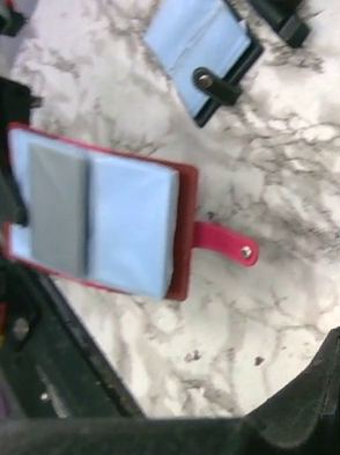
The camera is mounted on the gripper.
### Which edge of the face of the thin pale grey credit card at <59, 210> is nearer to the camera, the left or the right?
the right edge

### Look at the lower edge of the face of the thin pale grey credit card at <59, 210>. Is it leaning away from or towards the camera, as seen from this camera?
away from the camera

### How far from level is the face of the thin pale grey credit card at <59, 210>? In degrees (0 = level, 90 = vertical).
22°

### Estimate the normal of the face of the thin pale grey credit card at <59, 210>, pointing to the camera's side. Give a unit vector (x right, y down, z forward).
x=-0.71, y=0.15, z=-0.69

